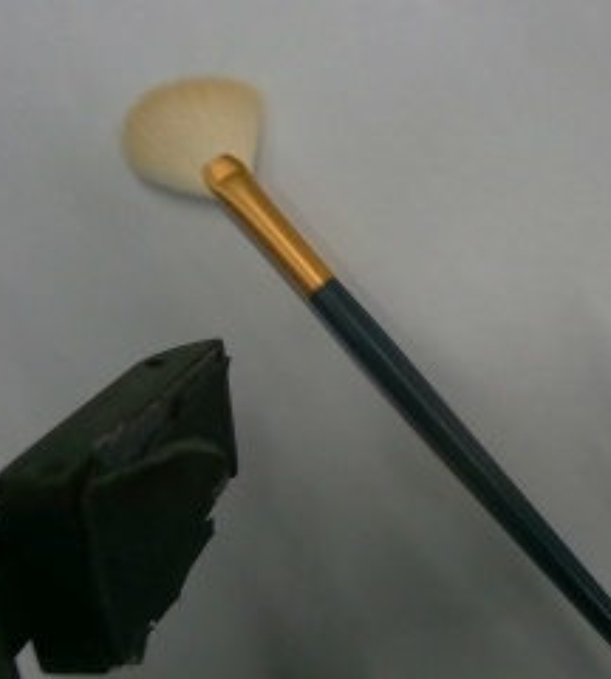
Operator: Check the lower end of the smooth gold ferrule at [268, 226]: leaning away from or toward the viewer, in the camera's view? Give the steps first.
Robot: Ends: lower [321, 287]; upper [211, 161]
Axis, upper to lower (right, down, forward): [0.64, 0.75, -0.16]
Result: Toward the viewer.
